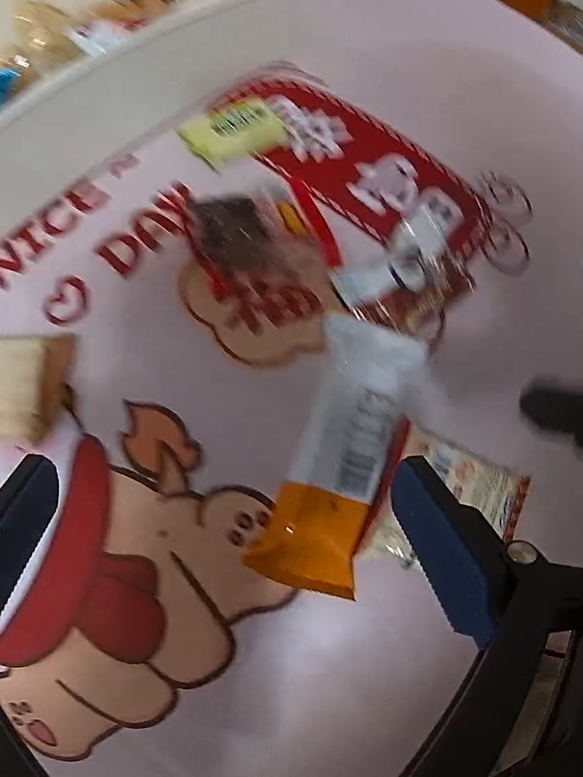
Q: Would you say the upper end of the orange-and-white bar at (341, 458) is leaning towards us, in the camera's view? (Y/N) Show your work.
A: Ends: upper (381, 324); lower (292, 588)
Axis, lower to upper (right, down, forward): x=0.32, y=-0.91, z=0.26
Result: N
